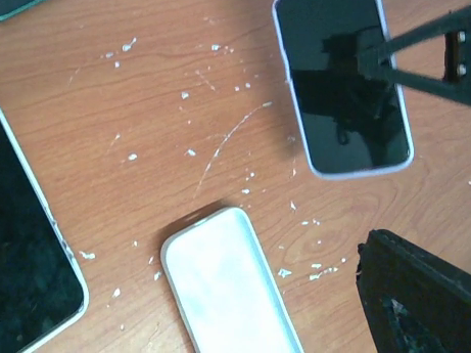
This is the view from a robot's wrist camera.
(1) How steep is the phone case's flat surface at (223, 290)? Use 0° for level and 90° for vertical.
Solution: 1°
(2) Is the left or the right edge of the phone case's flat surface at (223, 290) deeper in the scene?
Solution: the right edge
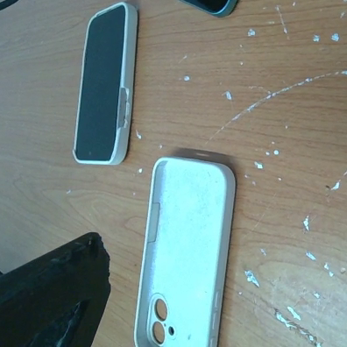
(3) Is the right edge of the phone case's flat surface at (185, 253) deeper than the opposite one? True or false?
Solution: false
